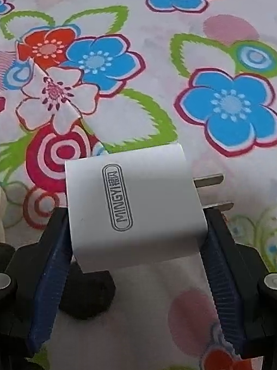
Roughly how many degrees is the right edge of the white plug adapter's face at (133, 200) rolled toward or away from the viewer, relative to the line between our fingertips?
2° toward the viewer.
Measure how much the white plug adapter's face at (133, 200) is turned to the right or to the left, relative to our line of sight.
3° to the left.
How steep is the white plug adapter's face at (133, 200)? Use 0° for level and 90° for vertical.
1°.
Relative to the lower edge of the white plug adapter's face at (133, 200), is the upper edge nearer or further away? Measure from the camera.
Further away.
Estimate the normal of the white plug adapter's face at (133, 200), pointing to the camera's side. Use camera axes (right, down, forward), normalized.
[-0.03, -0.50, -0.86]
